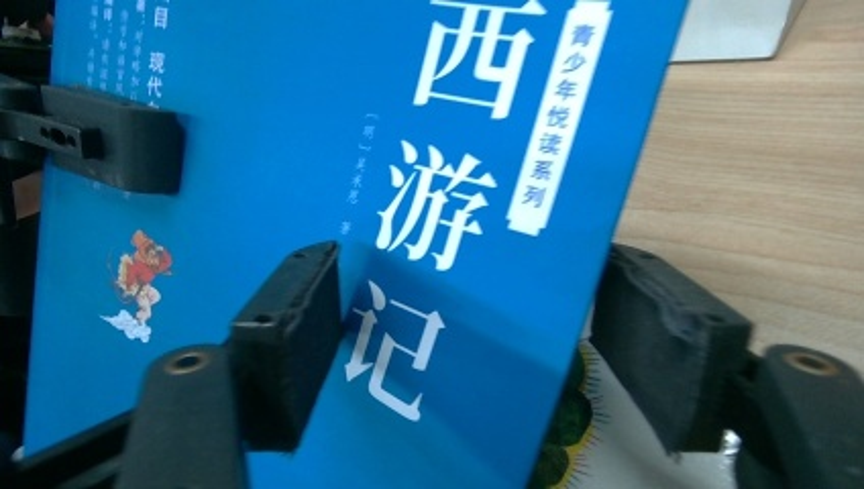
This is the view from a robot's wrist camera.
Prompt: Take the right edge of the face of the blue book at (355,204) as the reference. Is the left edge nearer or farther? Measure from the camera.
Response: farther

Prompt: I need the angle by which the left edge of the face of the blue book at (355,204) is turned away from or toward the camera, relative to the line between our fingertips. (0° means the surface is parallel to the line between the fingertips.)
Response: away from the camera by 26 degrees

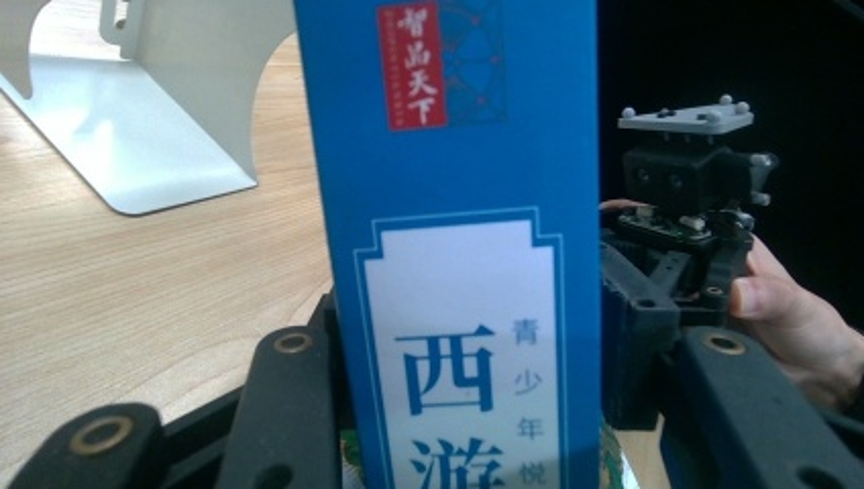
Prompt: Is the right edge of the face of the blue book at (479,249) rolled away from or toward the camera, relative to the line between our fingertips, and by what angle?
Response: toward the camera by 3 degrees

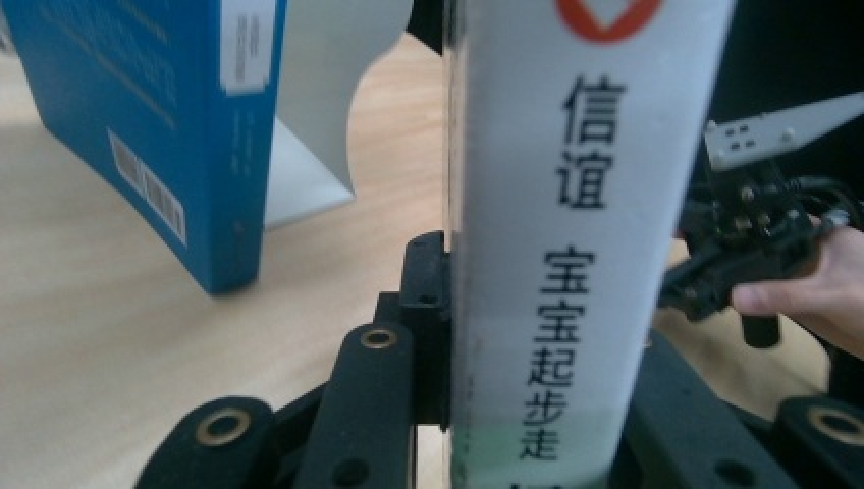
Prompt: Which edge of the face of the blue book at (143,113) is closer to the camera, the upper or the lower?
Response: the upper edge

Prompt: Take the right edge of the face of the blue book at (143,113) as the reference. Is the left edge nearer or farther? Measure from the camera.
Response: farther

